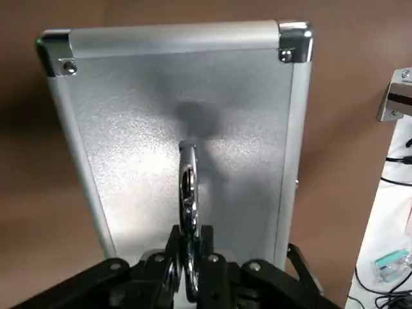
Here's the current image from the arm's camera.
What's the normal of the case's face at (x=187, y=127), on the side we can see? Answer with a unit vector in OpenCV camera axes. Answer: [0.11, 0.44, -0.89]
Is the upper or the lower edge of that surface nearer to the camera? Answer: upper
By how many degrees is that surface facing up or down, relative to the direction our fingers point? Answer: down by 20 degrees
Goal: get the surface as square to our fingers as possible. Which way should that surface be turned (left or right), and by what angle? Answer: turn it left by 8 degrees
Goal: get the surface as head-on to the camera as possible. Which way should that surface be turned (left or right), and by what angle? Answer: turn it left by 3 degrees
